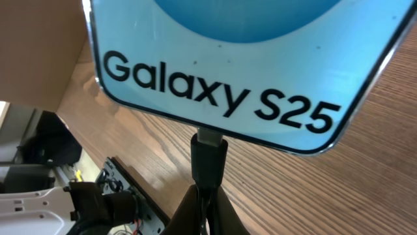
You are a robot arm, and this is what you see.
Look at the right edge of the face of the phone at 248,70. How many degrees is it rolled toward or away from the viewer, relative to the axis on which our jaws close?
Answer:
13° toward
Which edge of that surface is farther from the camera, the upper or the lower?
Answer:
Lower
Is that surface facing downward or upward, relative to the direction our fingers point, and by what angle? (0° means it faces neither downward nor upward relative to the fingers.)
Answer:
3° down
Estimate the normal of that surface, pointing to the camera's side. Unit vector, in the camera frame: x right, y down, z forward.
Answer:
[-0.23, 0.46, -0.86]
